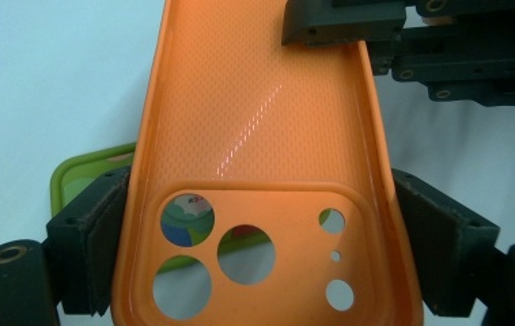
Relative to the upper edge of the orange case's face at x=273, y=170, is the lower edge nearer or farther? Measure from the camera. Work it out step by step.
Normal (right, down, forward): [0.06, -0.40, -0.91]
Result: nearer
